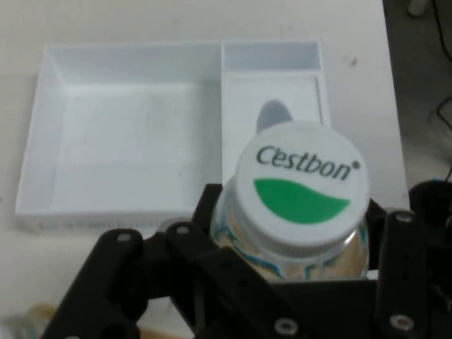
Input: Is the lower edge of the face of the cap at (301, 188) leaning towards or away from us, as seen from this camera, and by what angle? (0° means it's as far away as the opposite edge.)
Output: 29 degrees towards us
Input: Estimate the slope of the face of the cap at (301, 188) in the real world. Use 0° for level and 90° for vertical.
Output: 8 degrees
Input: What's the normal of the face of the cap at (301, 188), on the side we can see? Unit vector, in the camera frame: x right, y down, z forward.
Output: (-0.01, -0.52, -0.85)
